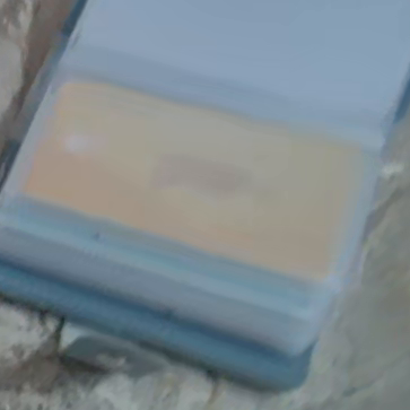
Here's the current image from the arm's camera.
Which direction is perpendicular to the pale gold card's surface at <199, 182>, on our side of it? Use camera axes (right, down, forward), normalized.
(0.41, -0.63, -0.66)
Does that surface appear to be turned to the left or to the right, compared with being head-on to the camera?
to the right
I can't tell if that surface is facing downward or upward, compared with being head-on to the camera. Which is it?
upward
